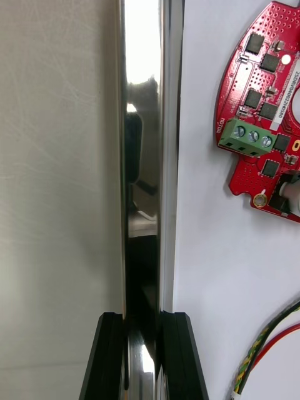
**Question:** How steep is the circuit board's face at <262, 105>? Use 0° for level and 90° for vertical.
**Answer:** 2 degrees.

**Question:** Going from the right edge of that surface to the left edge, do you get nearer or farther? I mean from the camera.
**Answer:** Nearer.

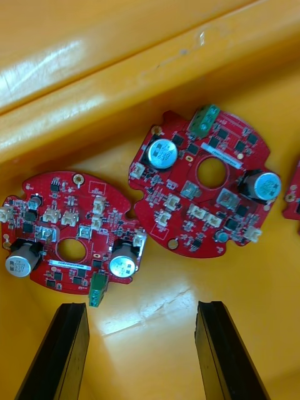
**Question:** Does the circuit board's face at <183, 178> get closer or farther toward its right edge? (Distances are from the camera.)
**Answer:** Farther.

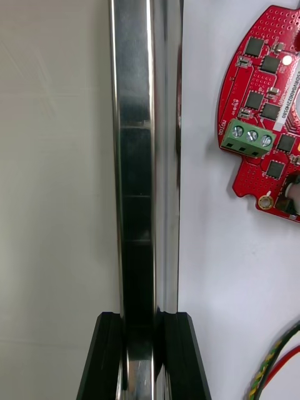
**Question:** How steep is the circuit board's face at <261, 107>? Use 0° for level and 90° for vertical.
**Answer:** 1 degree.

